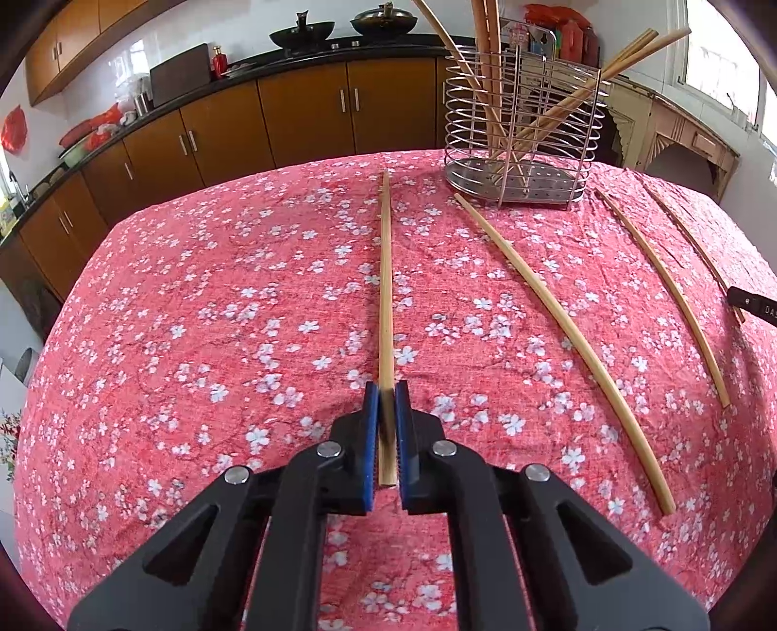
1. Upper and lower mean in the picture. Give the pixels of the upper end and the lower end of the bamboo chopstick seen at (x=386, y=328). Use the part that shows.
(x=385, y=171) and (x=387, y=485)
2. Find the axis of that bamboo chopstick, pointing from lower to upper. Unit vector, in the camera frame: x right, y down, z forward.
x=-0.01, y=-0.78, z=0.63
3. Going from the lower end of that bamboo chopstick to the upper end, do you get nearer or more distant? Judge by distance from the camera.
More distant.
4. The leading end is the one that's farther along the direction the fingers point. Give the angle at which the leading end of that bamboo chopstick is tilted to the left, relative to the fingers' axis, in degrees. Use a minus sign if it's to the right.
0
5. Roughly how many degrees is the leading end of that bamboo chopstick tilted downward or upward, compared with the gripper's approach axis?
36 degrees upward.
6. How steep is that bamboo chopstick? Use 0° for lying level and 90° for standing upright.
0 degrees.
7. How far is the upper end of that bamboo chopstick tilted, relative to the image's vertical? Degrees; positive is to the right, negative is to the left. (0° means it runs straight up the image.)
0
